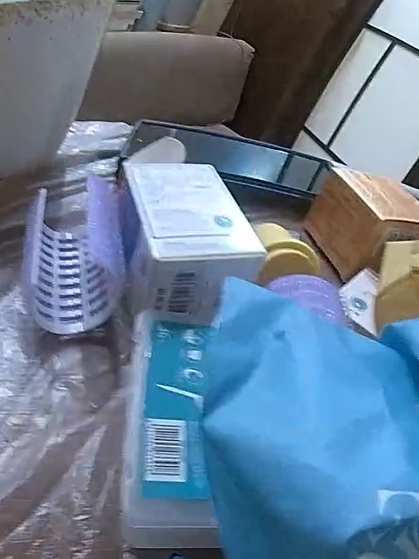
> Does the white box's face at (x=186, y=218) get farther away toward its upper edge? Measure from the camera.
Yes.
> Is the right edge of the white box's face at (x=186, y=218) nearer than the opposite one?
No.
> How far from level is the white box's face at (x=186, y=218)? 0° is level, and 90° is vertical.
0°.
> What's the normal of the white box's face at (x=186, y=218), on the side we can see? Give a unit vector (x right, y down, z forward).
[0.23, -0.75, -0.62]
